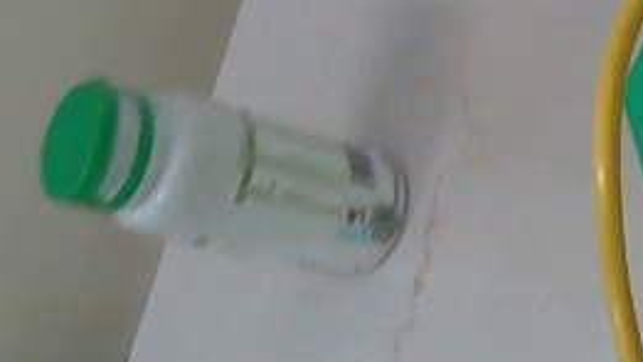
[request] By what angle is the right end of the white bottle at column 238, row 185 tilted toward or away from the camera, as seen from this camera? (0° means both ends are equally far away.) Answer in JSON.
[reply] {"direction": "away", "degrees": 24}
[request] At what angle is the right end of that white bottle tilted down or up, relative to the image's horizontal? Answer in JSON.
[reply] {"direction": "down", "degrees": 15}
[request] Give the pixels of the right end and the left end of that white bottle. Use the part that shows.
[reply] column 401, row 230 and column 47, row 132
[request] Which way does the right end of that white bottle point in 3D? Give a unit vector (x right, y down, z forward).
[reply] x=0.85, y=0.27, z=0.46
